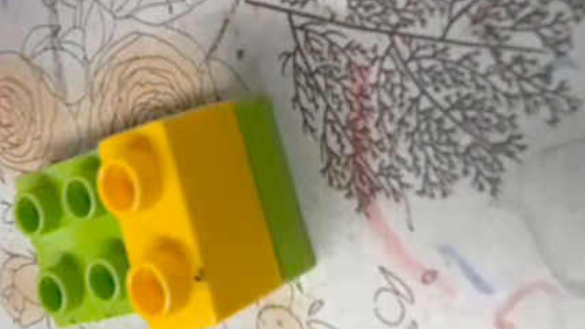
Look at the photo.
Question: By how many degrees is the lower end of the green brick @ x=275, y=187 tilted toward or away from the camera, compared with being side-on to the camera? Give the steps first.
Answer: Ends: lower x=301, y=277; upper x=249, y=97
Axis, upper to lower (right, down, forward): x=0.29, y=0.95, z=0.05
Result: 4° away

